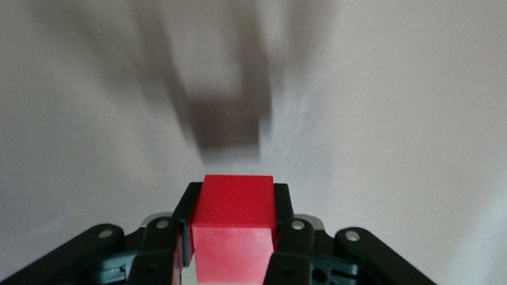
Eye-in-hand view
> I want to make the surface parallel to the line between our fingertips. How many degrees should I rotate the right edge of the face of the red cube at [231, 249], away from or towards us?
0 deg
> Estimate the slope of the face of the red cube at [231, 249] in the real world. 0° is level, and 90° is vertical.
9 deg
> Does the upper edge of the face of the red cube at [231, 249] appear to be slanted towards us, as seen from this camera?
yes
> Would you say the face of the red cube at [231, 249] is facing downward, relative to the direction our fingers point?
yes
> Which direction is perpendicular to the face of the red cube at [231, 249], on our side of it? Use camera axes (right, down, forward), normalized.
x=-0.01, y=0.48, z=-0.88
